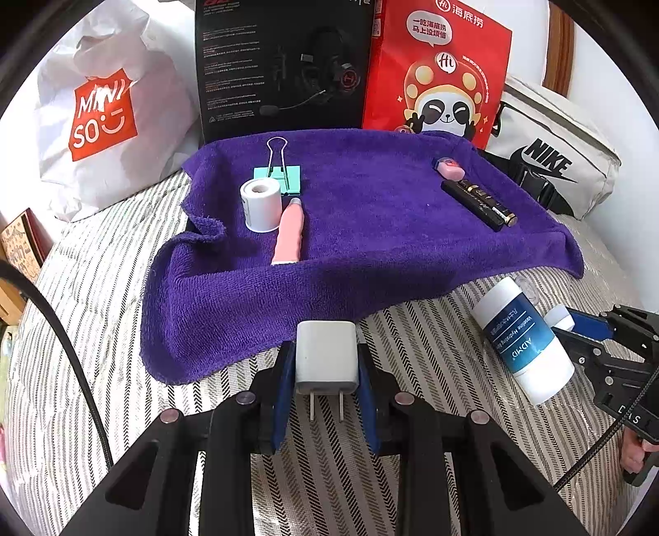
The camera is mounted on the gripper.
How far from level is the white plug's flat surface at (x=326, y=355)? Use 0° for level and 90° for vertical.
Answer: 4°
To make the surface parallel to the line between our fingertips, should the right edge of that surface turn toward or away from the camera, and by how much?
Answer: Turn it away from the camera by 1°
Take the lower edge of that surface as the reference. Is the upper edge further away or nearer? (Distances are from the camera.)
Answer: Further away
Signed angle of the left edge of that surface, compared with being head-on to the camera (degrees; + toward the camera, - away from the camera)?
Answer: 0
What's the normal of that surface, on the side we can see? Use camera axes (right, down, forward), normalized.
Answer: x=0.01, y=-0.63, z=-0.77
